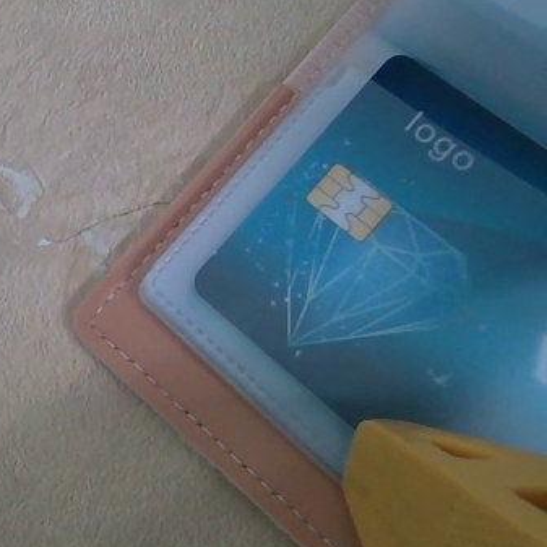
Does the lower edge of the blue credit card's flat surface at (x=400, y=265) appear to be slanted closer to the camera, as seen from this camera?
yes
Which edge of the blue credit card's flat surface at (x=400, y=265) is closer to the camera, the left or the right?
left
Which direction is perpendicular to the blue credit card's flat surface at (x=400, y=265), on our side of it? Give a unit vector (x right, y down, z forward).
(0.23, -0.15, -0.96)
